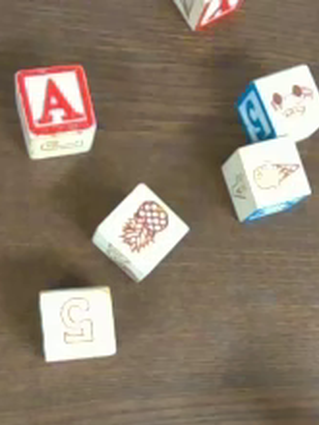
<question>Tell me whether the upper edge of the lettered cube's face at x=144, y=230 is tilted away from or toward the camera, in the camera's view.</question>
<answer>Away from the camera</answer>
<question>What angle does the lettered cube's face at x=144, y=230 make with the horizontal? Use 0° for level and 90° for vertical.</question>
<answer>1 deg</answer>
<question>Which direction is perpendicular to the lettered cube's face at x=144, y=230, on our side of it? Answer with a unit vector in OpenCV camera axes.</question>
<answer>[0.17, -0.27, -0.95]</answer>
